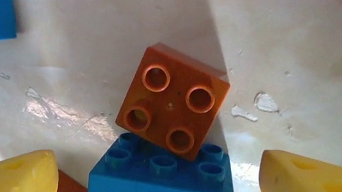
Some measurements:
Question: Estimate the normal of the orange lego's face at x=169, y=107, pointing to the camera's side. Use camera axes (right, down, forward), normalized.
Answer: x=-0.19, y=0.22, z=-0.96

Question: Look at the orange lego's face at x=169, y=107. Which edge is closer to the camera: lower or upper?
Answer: The upper edge.

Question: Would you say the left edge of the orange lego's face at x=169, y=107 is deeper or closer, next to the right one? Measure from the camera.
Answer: Deeper.

